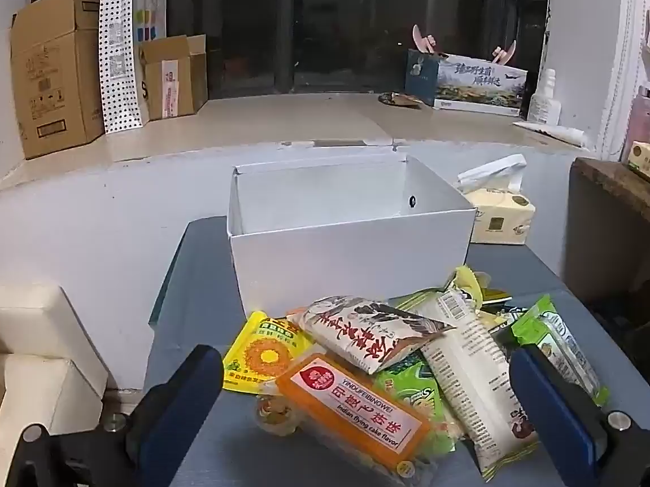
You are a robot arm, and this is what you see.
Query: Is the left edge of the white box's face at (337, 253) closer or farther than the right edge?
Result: Closer.
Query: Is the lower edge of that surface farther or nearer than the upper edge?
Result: Farther.
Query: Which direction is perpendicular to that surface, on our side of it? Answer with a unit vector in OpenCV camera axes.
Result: [0.22, 0.55, -0.81]
